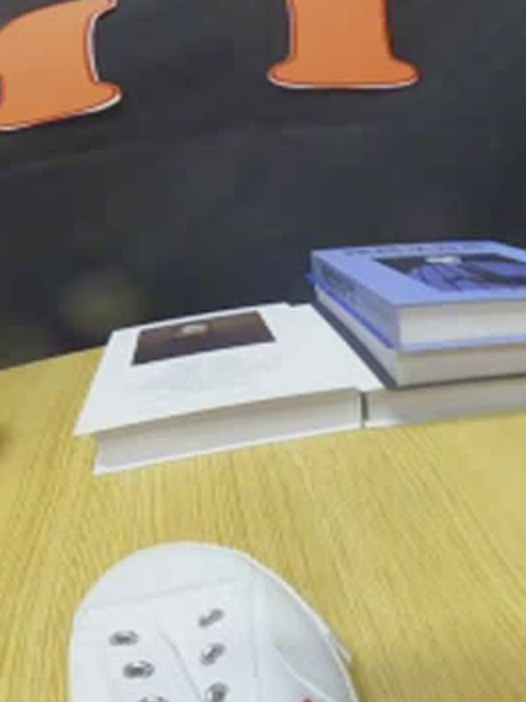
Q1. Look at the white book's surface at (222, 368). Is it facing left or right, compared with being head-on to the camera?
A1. left

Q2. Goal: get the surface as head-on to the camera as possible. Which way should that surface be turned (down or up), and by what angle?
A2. turn it down by 69 degrees

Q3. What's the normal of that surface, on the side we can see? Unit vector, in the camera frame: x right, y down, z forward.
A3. (-0.14, -0.93, -0.33)

